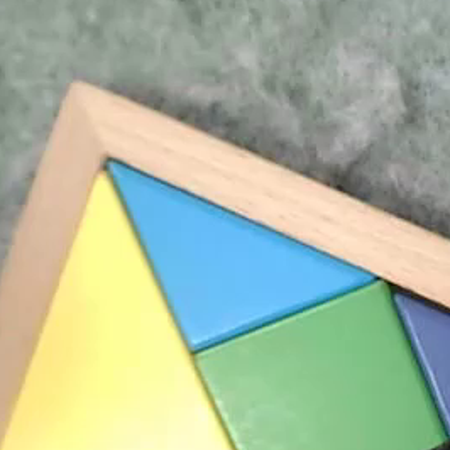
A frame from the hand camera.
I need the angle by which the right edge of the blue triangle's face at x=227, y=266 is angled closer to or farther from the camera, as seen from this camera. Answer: Closer to the camera by 20 degrees.
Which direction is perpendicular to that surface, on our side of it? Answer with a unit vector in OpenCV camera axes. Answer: (-0.34, -0.04, -0.94)
